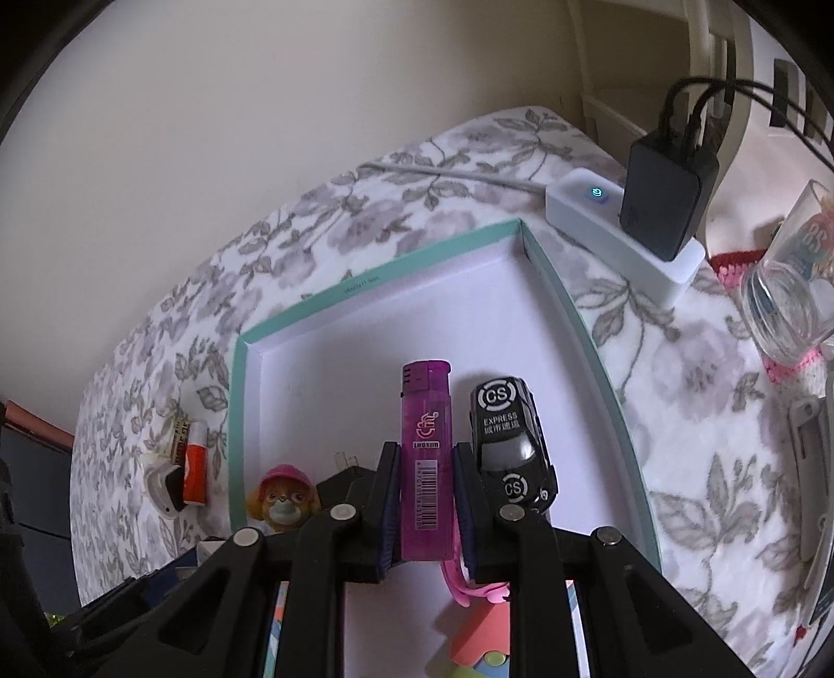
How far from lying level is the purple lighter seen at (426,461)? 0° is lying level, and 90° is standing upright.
1 degree

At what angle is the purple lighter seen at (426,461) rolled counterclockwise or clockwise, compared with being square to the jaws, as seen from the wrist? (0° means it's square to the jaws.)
1 degree counterclockwise

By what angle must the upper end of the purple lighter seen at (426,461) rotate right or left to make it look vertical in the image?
turn it 1 degree right

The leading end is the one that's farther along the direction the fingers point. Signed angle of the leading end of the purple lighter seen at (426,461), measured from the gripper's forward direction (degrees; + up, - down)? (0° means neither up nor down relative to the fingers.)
53

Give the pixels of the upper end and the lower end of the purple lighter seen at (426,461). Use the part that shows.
(425,360) and (427,562)

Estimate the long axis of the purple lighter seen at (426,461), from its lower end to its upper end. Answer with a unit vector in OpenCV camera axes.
(0.00, -0.89, 0.46)

